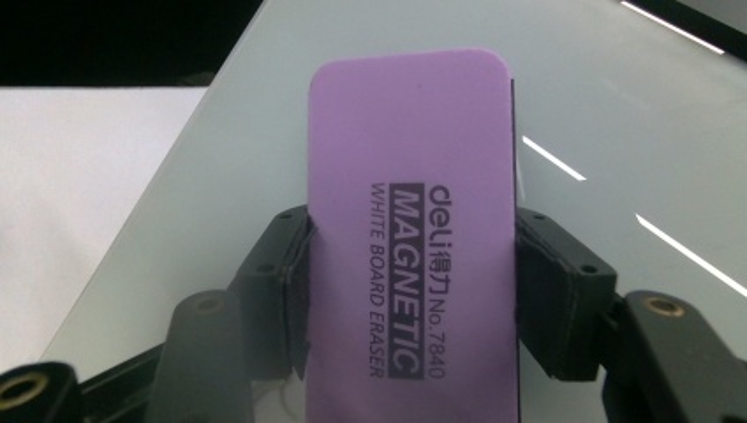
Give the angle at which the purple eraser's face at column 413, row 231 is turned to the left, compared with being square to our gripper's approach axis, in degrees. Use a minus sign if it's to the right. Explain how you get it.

Normal (right, down, forward): x=-0.18, y=-0.02, z=-0.98
Fingers: x=-0.01, y=-0.31, z=0.95
Result: 12

